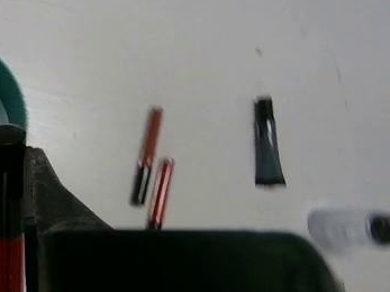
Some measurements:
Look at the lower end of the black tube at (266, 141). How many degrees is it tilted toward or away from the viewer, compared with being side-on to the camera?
8° toward the viewer
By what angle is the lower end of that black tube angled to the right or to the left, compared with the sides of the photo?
5° to the right
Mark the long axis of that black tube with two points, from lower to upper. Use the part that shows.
(269, 185) and (262, 97)
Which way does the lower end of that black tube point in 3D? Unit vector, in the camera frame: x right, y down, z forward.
x=0.03, y=0.99, z=-0.14
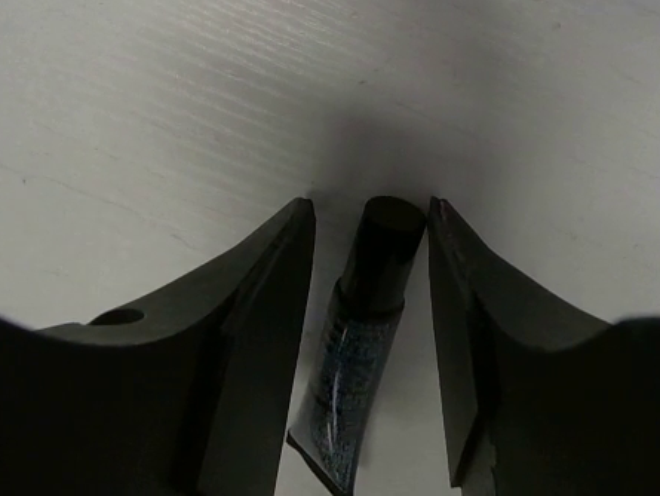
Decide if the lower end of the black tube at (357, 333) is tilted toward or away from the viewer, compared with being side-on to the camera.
away from the viewer
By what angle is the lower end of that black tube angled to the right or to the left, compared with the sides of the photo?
17° to the left
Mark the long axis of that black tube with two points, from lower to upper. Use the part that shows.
(310, 487) and (398, 198)
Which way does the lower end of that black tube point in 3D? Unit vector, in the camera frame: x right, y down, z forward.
x=-0.21, y=0.82, z=0.53
